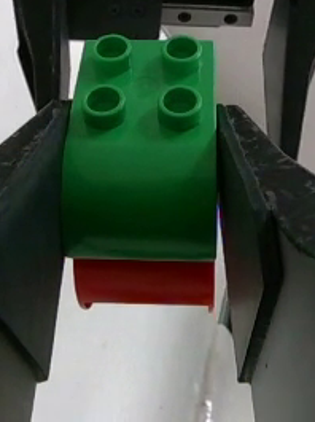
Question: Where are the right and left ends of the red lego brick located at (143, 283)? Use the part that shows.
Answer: (213, 286) and (72, 279)

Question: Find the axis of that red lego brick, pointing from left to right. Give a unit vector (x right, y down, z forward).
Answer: (0.99, 0.04, -0.11)

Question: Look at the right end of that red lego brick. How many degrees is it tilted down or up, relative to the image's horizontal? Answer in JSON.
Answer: {"direction": "down", "degrees": 3}

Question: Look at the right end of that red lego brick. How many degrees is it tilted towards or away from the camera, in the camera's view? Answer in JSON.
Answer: {"direction": "towards", "degrees": 7}

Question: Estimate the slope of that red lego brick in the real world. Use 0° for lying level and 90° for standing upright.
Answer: 56°

